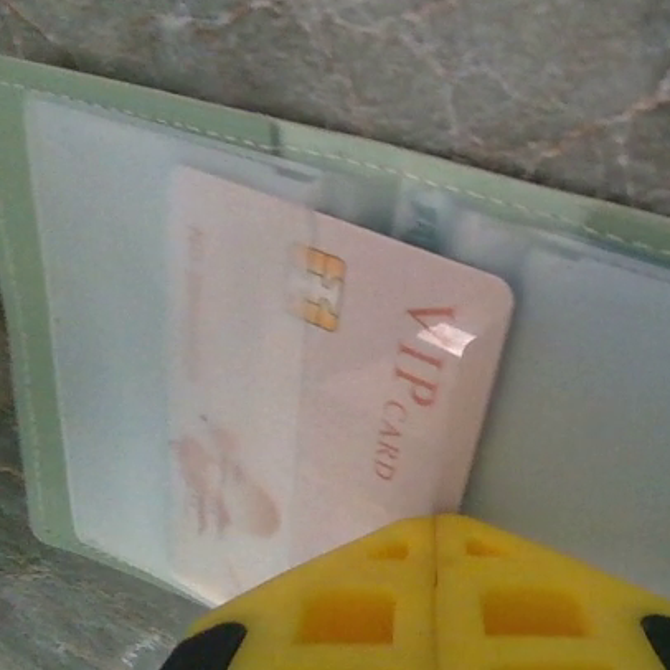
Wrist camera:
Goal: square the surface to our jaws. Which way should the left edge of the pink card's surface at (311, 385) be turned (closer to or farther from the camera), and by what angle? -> turn it closer to the camera by 24°
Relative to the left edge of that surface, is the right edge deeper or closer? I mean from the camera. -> closer
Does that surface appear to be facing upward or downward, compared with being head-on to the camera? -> down
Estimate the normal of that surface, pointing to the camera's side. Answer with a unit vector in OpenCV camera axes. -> (-0.54, 0.37, -0.76)
